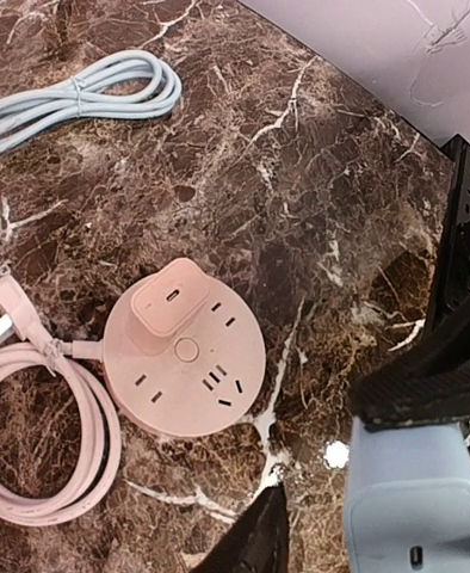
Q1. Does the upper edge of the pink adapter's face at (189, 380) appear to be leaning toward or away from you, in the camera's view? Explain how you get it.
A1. Normal (right, down, forward): x=0.32, y=-0.37, z=-0.87
Result: away

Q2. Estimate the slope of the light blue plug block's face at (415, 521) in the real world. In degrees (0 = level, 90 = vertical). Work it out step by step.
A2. Normal (right, down, forward): x=-0.33, y=0.18, z=-0.93
Up: x=0.32, y=-0.37, z=-0.87
Result: 50 deg

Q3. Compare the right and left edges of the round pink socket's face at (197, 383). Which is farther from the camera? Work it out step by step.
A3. Normal (right, down, forward): x=0.32, y=-0.37, z=-0.87
Result: right

